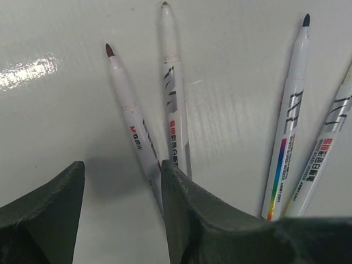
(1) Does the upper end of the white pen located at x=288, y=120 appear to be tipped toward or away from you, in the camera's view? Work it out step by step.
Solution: Ends: upper x=307, y=13; lower x=268, y=220
Axis, lower to upper (right, down, forward): [0.09, -0.96, -0.25]
Result: Toward me
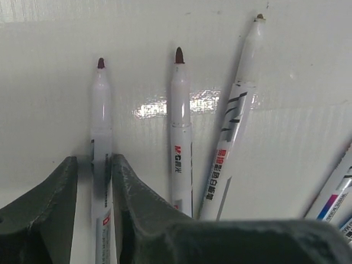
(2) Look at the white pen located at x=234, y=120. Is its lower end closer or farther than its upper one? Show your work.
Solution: Ends: lower x=208, y=222; upper x=261, y=14
Axis, upper to lower (right, down, forward): [-0.17, 0.91, 0.38]
Result: Farther
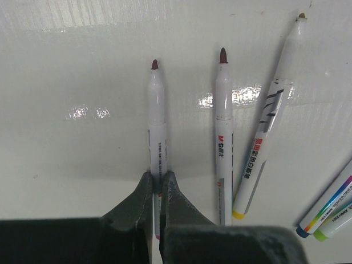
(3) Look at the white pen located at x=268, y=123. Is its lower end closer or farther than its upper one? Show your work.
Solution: Ends: lower x=236, y=218; upper x=304, y=13
Axis, upper to lower (right, down, forward): [-0.10, 0.88, 0.46]
Result: Farther
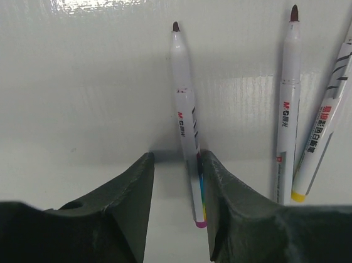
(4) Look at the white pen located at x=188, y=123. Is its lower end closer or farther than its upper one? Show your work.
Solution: Ends: lower x=201, y=227; upper x=174, y=22
Axis, upper to lower (right, down, forward): [0.14, 0.88, 0.45]
Result: Farther
